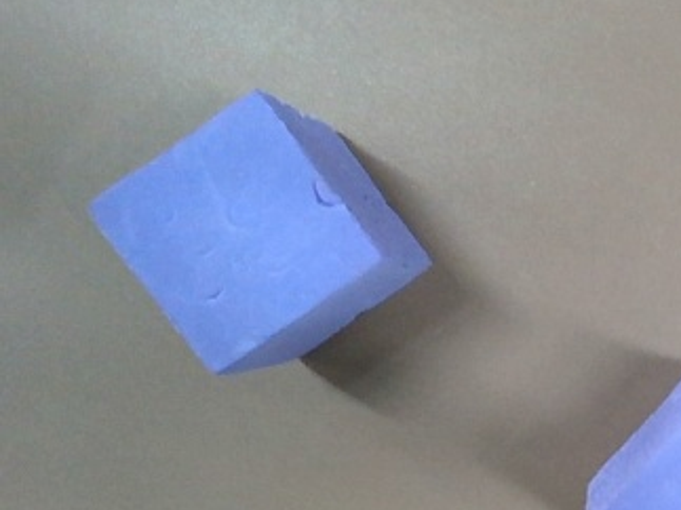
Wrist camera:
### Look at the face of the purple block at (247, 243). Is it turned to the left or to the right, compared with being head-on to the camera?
To the left.

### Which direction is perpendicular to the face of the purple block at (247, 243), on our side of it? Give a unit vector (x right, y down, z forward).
x=-0.33, y=-0.01, z=-0.94

